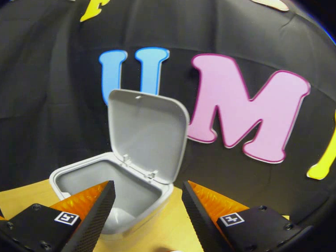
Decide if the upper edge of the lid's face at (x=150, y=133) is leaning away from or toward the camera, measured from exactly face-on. Toward the camera
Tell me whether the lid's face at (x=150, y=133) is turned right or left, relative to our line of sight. Left
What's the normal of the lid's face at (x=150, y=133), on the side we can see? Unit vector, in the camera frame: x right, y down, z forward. (-0.55, 0.27, -0.79)
